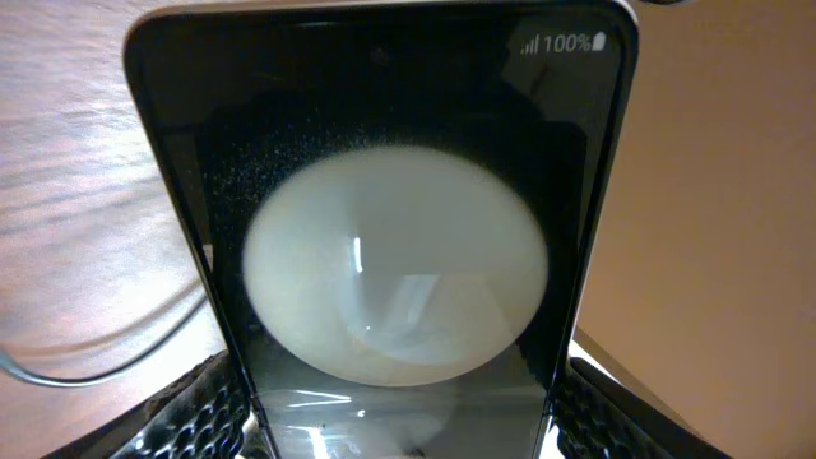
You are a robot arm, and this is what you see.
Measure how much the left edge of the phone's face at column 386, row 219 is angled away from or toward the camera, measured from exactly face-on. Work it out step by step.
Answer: Normal (right, down, forward): x=-0.02, y=0.47, z=-0.88
Result: Away by 4°.
